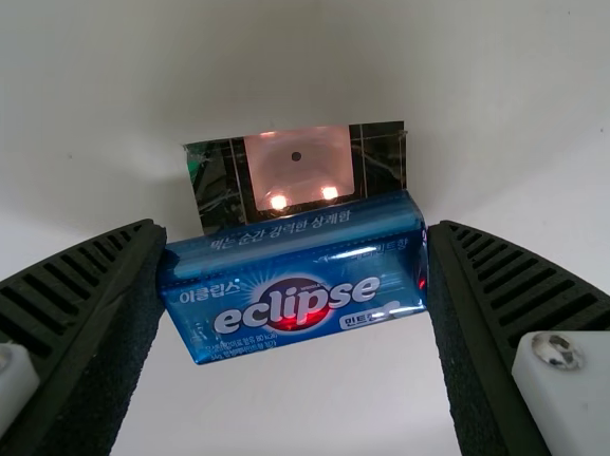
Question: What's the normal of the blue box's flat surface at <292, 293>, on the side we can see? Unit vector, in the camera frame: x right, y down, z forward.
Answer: x=0.09, y=0.45, z=-0.89

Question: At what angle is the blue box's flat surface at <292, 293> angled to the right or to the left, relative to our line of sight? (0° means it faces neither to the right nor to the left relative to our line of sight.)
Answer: 5° to the right.

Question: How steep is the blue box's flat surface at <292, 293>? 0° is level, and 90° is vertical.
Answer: 4°.

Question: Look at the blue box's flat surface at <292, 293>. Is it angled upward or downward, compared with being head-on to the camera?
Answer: Downward.

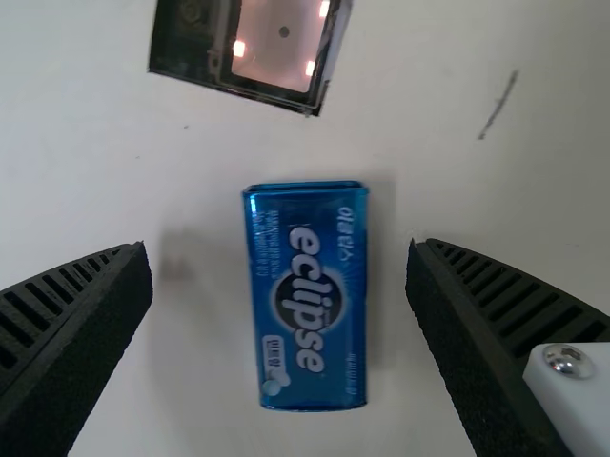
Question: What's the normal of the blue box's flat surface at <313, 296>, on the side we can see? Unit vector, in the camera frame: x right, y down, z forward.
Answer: x=-0.05, y=0.24, z=-0.97

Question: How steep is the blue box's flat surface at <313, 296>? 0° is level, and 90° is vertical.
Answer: 3°.

